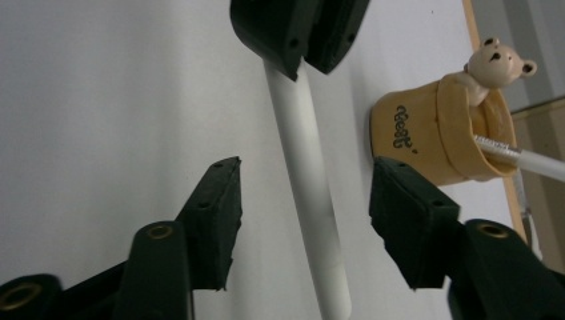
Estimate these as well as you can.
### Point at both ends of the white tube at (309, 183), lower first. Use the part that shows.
(338, 319) and (282, 57)

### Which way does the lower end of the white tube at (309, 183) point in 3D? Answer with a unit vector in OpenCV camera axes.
(0.22, 0.95, 0.22)

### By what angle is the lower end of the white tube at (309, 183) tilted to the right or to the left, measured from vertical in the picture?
12 degrees to the right

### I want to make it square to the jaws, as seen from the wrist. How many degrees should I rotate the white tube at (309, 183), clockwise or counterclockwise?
turn it 13 degrees clockwise

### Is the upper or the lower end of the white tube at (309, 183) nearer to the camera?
the upper end

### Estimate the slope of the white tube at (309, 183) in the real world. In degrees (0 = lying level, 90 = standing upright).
16 degrees

